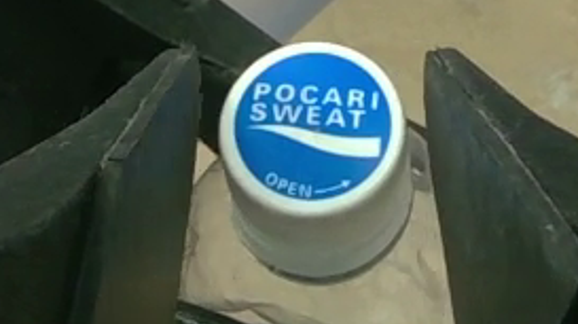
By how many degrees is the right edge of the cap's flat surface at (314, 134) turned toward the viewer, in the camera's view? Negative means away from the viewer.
7
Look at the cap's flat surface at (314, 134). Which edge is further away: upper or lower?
Upper
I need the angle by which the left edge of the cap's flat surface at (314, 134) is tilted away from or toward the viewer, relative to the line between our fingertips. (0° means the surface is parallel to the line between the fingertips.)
6 deg away
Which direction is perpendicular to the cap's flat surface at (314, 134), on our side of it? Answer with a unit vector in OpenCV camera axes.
[-0.14, -0.32, -0.94]
